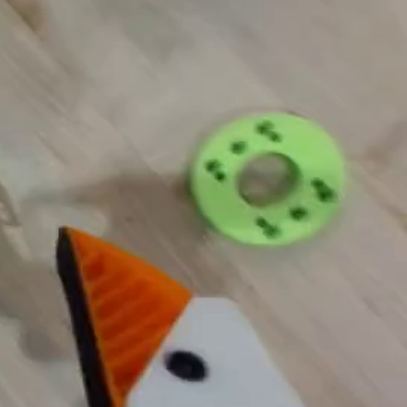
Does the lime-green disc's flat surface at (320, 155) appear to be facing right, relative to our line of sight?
Yes
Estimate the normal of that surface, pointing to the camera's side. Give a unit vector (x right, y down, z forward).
(0.17, 0.06, -0.98)
